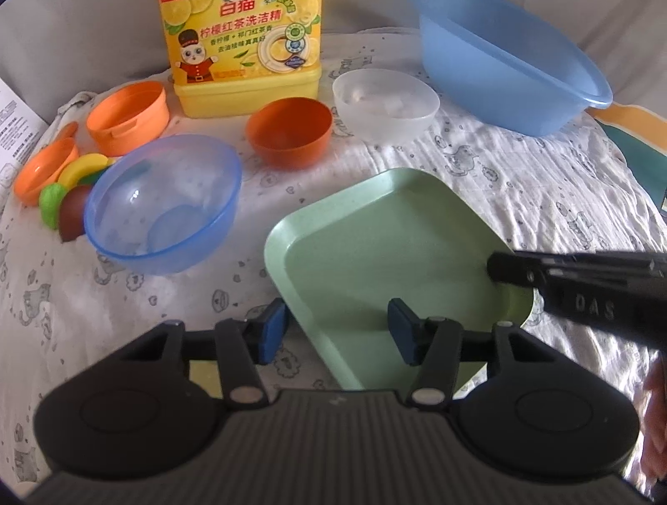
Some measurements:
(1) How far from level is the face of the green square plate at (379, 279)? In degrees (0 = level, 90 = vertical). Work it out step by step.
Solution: Normal (right, down, forward): (0.03, -0.51, -0.86)
Up: (0.05, -0.51, -0.86)
Result: 1 deg
